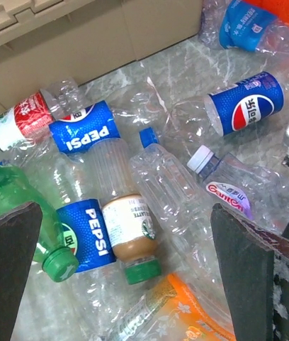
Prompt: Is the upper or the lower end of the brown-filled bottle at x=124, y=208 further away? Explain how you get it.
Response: Ends: upper x=101, y=140; lower x=148, y=278
Axis, lower to upper (right, down, forward): x=-0.34, y=-0.89, z=0.30
Result: Upper

